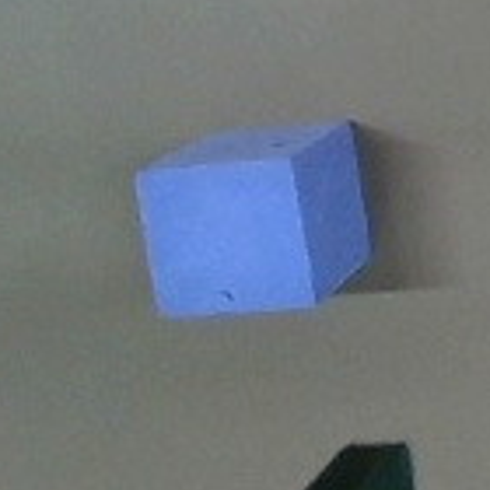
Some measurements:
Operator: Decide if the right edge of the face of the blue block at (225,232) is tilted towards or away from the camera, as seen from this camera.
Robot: towards
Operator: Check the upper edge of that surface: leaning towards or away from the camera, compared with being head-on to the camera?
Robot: towards
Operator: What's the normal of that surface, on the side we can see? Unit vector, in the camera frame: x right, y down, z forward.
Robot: [-0.40, 0.31, -0.86]
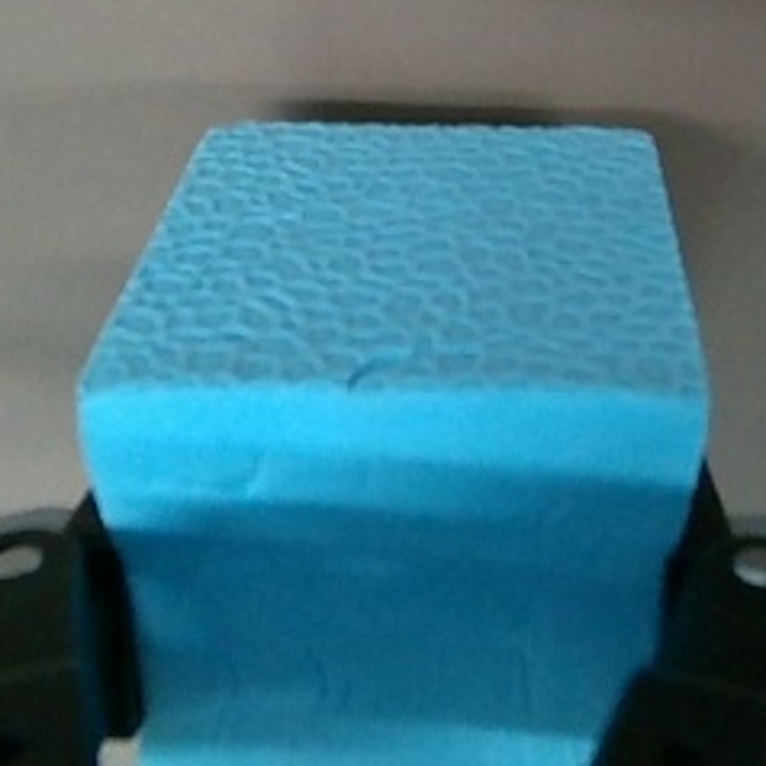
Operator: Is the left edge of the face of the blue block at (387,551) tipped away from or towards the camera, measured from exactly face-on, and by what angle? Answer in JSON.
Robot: {"direction": "away", "degrees": 5}
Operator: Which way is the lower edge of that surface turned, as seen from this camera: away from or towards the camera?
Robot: away
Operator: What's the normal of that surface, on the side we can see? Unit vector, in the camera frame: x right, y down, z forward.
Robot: [-0.07, 0.54, -0.84]
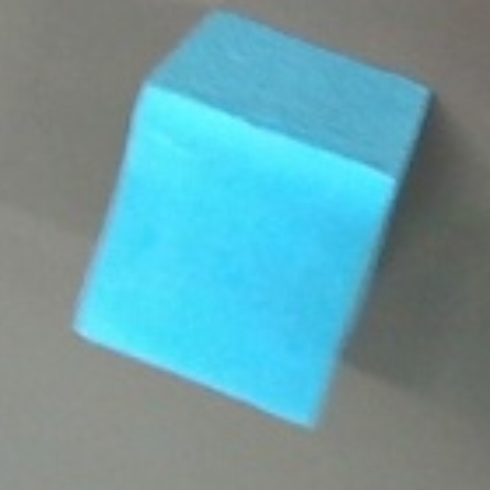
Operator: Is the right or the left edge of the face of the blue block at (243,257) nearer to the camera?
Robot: right
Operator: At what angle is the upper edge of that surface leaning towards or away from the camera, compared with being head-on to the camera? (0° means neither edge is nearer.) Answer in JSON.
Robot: {"direction": "towards", "degrees": 26}
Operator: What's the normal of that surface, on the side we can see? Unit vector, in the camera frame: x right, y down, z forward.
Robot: [-0.25, 0.41, -0.87]
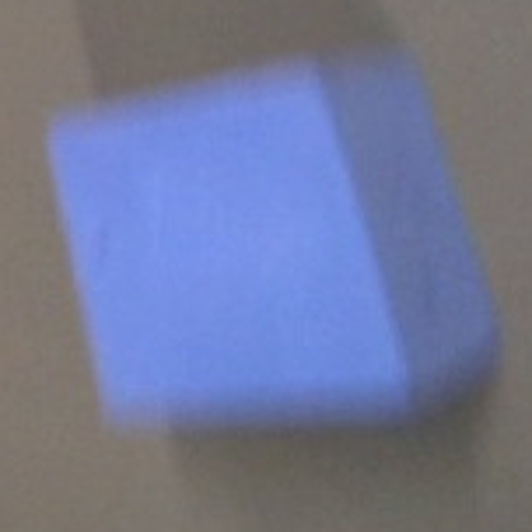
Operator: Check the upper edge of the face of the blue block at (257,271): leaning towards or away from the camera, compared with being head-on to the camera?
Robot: towards
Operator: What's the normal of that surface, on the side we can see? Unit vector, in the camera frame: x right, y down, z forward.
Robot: [-0.35, 0.18, -0.92]
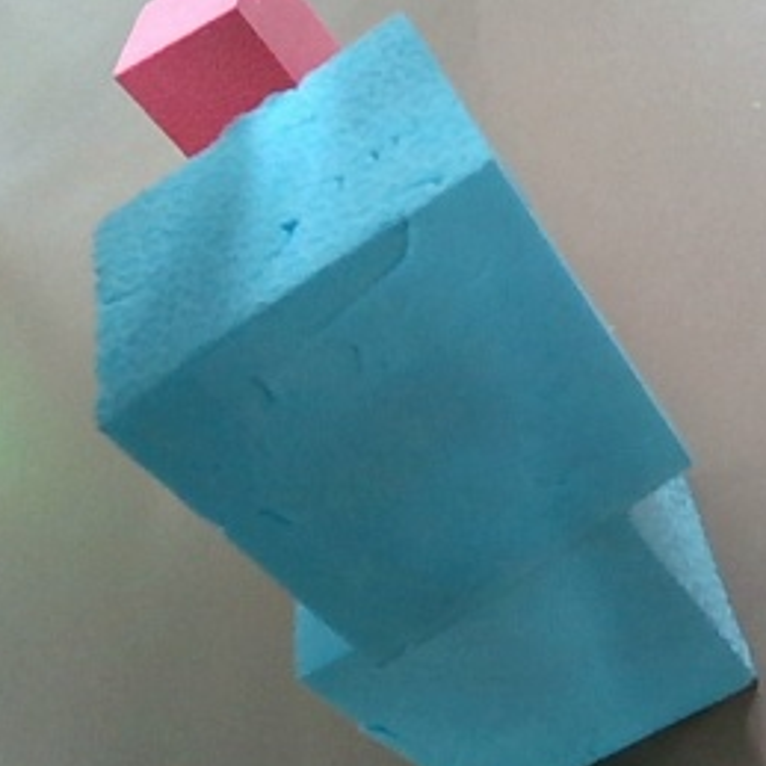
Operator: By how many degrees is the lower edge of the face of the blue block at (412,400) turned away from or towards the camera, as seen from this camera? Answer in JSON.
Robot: {"direction": "away", "degrees": 37}
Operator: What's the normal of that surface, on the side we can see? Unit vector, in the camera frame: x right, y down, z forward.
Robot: [0.12, 0.59, -0.80]
